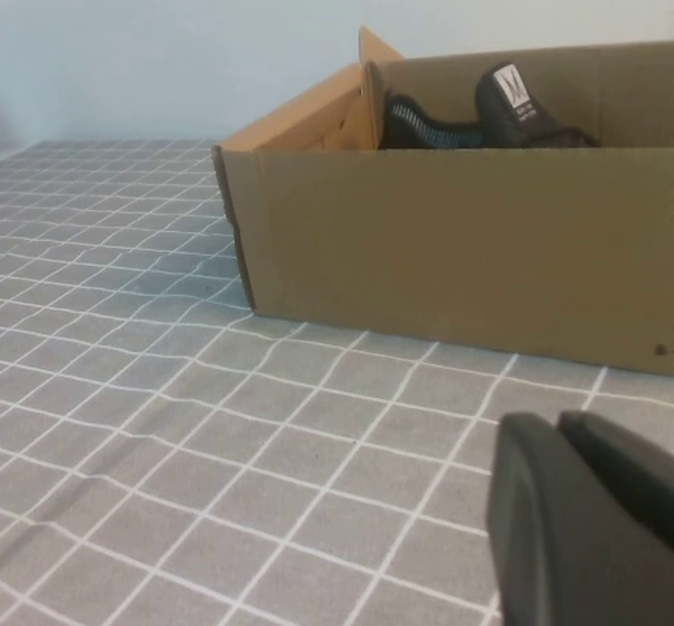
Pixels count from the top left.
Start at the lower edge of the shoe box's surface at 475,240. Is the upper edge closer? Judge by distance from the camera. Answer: Yes.
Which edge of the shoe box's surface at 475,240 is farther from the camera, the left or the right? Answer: Left.
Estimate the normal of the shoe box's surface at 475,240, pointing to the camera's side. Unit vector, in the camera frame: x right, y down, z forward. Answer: (-0.47, 0.53, -0.70)
